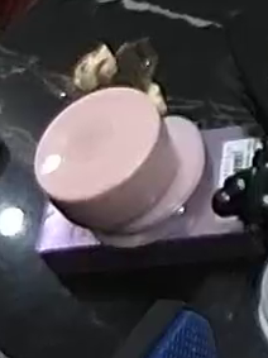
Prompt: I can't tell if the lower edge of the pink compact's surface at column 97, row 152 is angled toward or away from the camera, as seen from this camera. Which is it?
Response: toward

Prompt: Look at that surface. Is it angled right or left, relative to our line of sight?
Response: left

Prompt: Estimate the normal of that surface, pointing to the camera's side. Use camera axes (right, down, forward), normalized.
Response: [-0.42, -0.57, -0.71]

